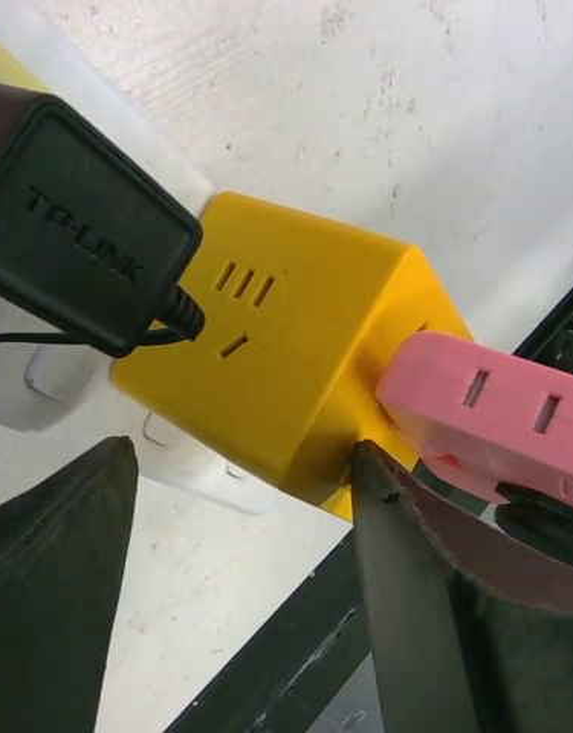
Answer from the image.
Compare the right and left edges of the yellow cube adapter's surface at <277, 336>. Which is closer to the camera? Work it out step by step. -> Normal (right, down, forward): [-0.43, -0.34, -0.84]
Result: the right edge
